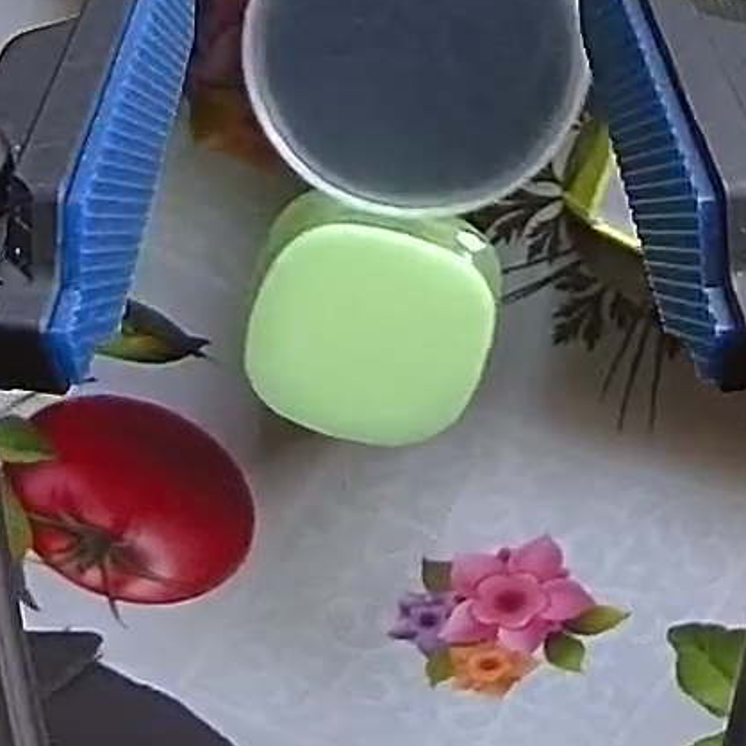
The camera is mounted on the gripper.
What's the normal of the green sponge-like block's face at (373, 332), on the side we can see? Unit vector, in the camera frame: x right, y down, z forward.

x=-0.01, y=0.29, z=-0.96

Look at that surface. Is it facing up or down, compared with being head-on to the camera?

Down.

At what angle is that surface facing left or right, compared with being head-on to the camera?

Left by 1°.

